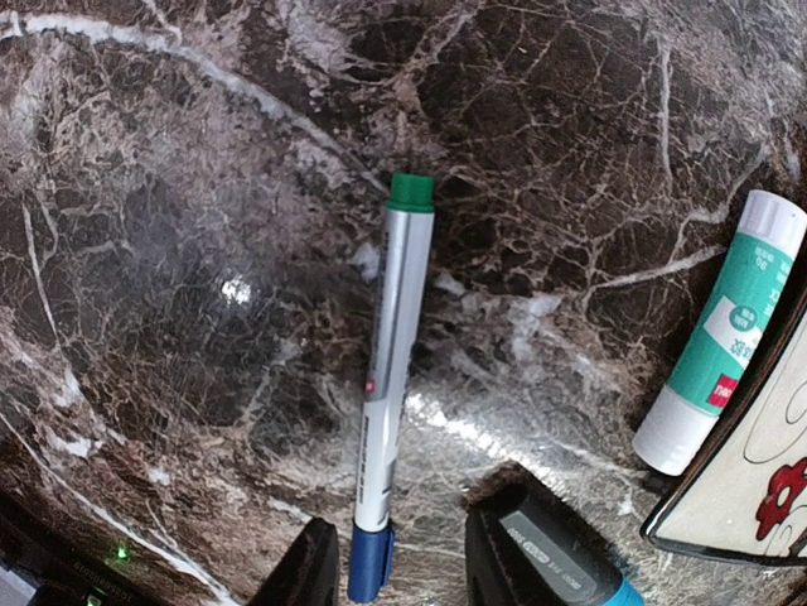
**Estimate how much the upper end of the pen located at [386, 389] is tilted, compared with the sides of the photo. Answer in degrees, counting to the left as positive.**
-7

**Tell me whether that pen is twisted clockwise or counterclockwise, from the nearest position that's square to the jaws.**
CW

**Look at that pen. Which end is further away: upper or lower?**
lower

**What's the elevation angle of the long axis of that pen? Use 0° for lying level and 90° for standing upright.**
0 degrees

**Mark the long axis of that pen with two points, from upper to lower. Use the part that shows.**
[414, 175] and [358, 602]

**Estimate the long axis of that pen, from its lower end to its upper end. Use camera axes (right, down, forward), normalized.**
[0.13, -0.94, -0.32]

